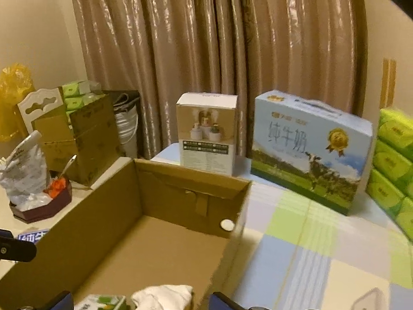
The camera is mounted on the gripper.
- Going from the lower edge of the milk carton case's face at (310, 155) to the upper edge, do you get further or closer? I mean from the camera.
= closer
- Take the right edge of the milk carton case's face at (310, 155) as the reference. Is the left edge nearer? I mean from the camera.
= no
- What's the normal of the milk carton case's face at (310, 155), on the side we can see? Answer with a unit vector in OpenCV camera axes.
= [-0.56, 0.34, -0.76]
